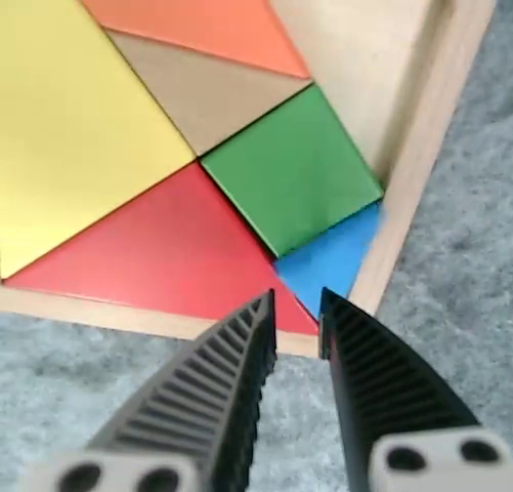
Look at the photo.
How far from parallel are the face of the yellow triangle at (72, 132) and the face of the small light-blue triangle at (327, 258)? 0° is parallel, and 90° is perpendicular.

4°

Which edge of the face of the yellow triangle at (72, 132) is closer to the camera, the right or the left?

The right edge

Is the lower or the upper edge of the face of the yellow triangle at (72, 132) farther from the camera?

The lower edge

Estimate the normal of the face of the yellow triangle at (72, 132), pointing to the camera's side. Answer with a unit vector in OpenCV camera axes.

[-0.09, 0.48, -0.87]

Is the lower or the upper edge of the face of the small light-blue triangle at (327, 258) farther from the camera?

The lower edge

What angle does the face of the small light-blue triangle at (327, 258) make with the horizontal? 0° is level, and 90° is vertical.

2°

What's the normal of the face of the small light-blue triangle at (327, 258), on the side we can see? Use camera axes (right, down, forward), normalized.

[-0.03, 0.46, -0.89]

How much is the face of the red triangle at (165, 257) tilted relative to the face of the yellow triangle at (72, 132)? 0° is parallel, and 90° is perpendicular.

0°

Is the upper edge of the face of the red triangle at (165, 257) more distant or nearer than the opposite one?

Nearer

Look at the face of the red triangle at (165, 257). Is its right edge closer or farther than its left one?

Closer

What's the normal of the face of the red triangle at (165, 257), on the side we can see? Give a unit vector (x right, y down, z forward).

[-0.09, 0.49, -0.87]

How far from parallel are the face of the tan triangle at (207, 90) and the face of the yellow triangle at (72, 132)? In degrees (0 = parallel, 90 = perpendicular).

4°

